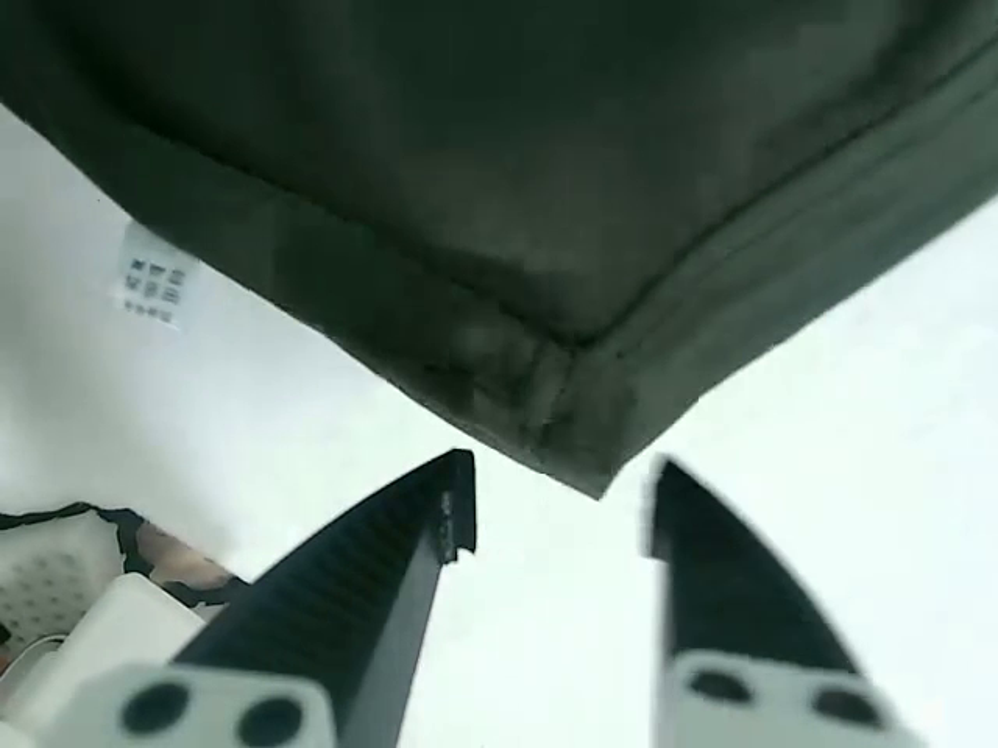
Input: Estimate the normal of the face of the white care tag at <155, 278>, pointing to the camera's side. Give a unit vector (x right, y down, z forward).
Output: (-0.18, 0.51, -0.84)
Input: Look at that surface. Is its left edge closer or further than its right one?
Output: further
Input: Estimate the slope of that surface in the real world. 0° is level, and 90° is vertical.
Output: 1°
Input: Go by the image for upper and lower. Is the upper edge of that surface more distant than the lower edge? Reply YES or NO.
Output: NO
